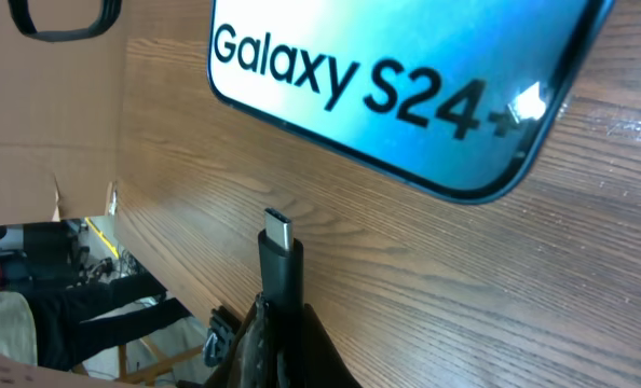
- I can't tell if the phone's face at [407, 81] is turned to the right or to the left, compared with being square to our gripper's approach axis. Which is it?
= Left.
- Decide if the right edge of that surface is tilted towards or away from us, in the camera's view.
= Towards.
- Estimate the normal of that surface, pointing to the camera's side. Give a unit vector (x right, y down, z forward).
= (-0.61, 0.23, -0.76)
